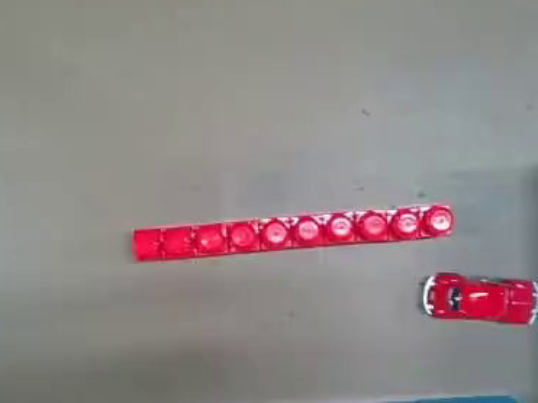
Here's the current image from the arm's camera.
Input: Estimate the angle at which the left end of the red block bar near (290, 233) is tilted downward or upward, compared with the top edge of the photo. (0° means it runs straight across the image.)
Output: down by 5 degrees
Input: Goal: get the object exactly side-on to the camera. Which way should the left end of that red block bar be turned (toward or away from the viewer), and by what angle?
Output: turn it away from the viewer by 6 degrees
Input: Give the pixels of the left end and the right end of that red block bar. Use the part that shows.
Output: (133, 246) and (453, 220)
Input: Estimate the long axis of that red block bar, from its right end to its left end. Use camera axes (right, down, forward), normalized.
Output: (-1.00, 0.08, -0.06)
